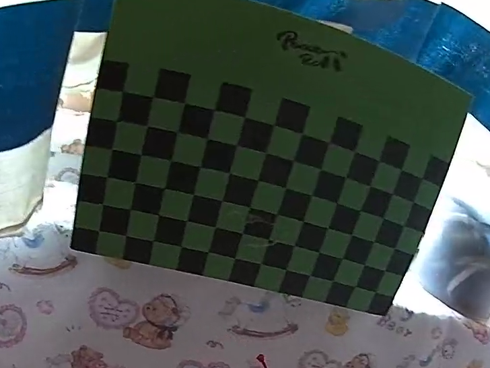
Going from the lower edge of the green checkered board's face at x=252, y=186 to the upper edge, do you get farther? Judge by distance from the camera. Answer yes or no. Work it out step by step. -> Normal (right, down, forward): x=0.11, y=0.24, z=-0.96
Result: No
